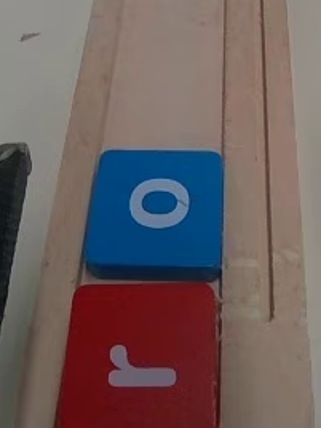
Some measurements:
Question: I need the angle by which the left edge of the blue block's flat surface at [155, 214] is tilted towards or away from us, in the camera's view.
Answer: 5° away.

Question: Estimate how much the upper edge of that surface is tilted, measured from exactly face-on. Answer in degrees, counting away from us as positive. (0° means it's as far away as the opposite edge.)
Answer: 28

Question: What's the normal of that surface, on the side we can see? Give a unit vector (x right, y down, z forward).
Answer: (-0.08, -0.47, -0.88)

